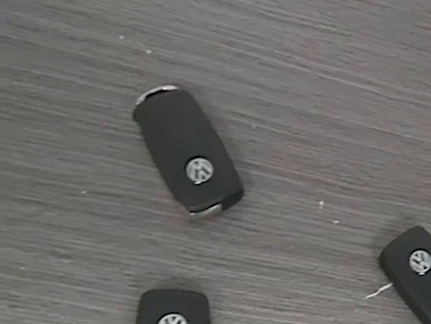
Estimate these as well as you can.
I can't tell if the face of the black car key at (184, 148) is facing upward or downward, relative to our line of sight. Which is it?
Upward
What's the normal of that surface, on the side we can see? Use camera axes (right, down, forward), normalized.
(-0.06, -0.49, -0.87)
